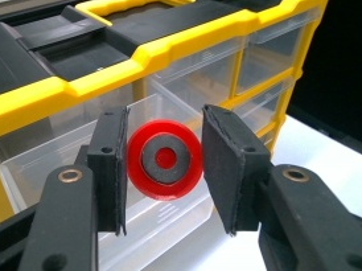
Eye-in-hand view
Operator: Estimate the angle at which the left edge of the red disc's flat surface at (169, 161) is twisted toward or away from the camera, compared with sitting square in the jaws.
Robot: 0 deg
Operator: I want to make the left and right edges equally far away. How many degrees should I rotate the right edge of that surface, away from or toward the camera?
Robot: Turn it 7 deg toward the camera
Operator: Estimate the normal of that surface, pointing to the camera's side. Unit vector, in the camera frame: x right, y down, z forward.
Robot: (0.17, 0.01, -0.99)
